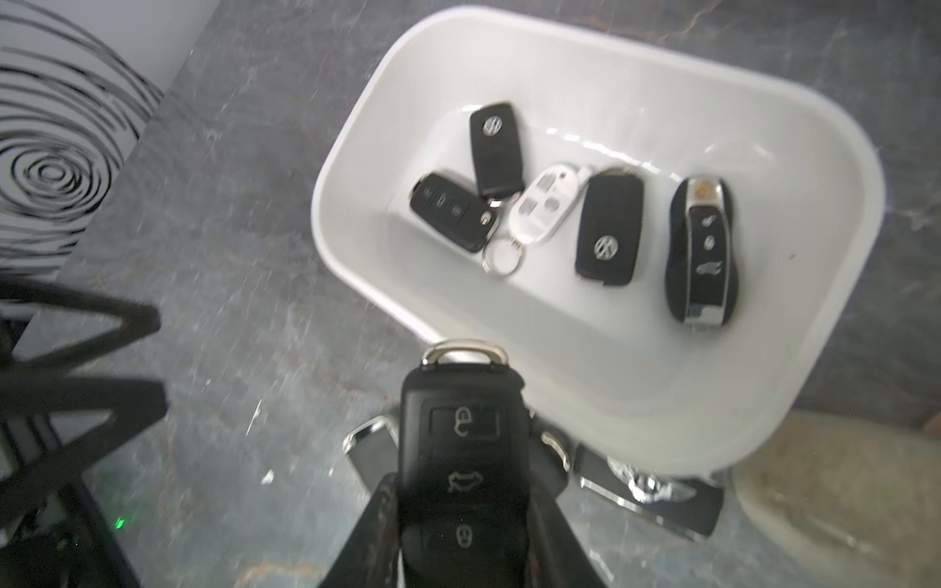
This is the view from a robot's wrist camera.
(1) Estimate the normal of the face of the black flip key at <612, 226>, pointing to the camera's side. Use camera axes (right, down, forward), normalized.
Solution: (-0.25, -0.18, -0.95)
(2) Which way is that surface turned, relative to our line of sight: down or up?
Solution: Up.
